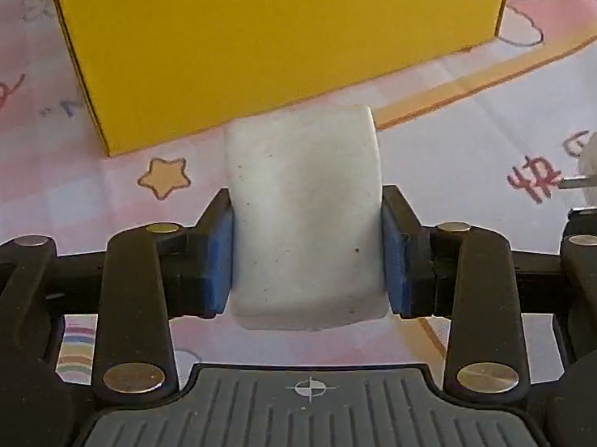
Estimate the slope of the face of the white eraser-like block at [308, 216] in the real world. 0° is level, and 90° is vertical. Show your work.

Normal (right, down, forward): x=0.01, y=-0.33, z=-0.94
Up: x=-0.02, y=-0.55, z=-0.83
Result: 14 deg

